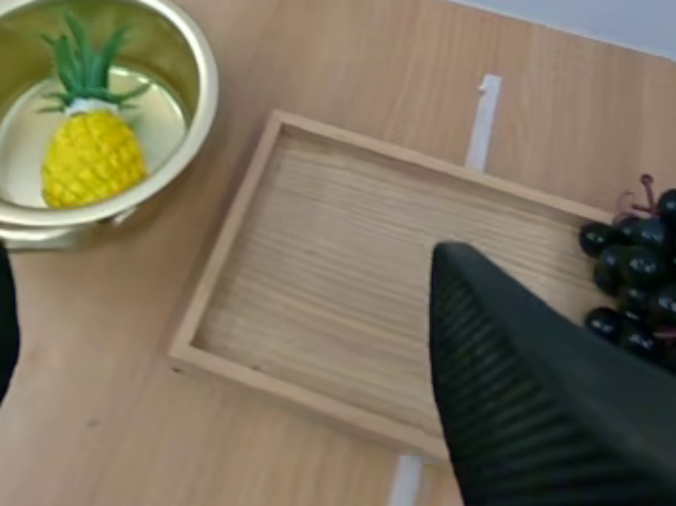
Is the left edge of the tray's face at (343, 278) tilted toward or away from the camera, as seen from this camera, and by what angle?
Toward the camera by 5 degrees.
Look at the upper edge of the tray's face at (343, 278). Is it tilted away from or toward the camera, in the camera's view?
Away from the camera.
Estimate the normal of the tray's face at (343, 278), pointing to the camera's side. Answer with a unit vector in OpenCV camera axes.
(0.08, -0.37, -0.93)
